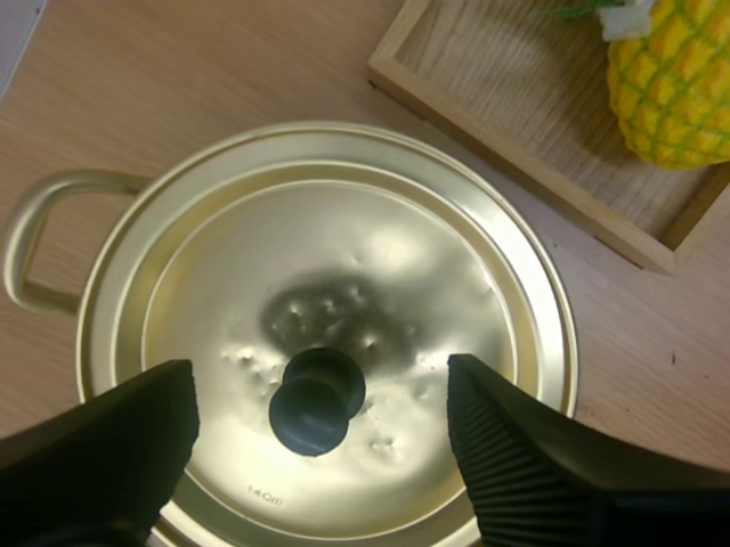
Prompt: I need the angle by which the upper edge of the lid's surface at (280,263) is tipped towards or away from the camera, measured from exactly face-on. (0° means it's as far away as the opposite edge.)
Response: 6 degrees towards

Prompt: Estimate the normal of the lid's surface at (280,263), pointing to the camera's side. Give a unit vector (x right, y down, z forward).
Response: [-0.06, 0.12, -0.99]

